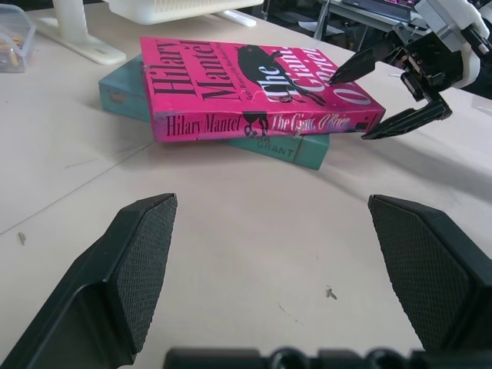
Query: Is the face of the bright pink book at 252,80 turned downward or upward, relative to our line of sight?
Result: up
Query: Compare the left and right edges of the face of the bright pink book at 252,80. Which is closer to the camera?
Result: left
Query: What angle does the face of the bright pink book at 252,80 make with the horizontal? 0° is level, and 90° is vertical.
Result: 2 degrees
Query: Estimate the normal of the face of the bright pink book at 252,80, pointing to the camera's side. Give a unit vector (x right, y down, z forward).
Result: [0.19, -0.71, -0.68]
